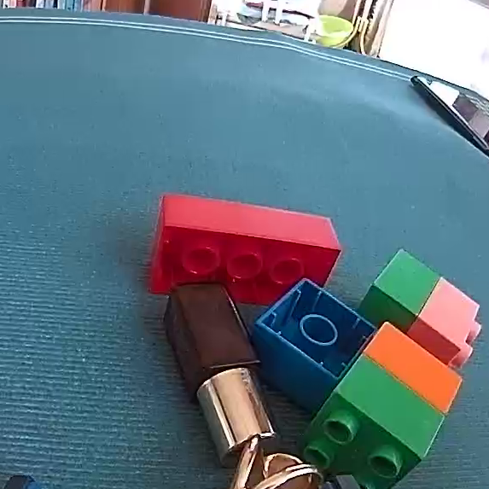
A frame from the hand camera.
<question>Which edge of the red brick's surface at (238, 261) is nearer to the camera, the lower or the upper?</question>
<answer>the upper edge</answer>
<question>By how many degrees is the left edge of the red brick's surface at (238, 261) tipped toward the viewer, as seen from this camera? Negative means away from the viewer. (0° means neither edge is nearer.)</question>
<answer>9</answer>
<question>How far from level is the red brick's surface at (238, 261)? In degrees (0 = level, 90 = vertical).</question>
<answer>85 degrees</answer>
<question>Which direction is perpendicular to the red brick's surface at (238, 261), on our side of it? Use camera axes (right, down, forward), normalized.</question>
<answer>[0.13, 0.56, -0.82]</answer>
